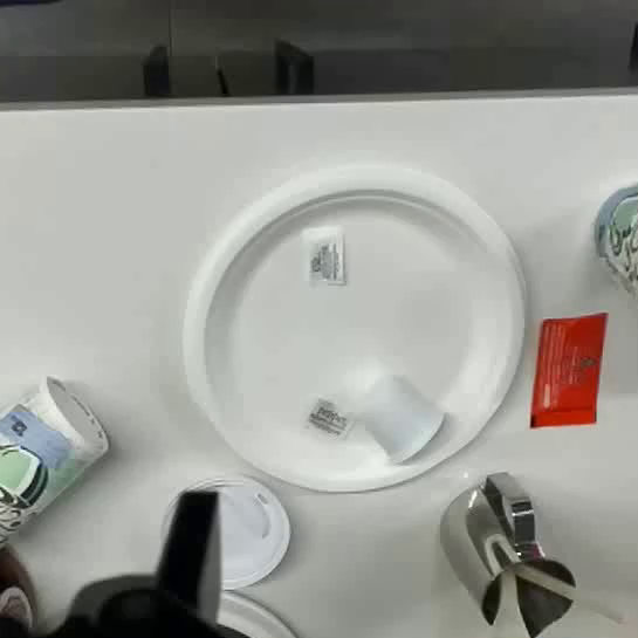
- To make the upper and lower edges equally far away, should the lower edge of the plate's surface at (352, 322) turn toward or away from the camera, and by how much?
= Turn it toward the camera by 21°.
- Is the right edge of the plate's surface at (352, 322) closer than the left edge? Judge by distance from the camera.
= No.
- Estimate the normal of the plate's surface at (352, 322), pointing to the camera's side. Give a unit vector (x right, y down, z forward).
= x=0.14, y=0.35, z=-0.93
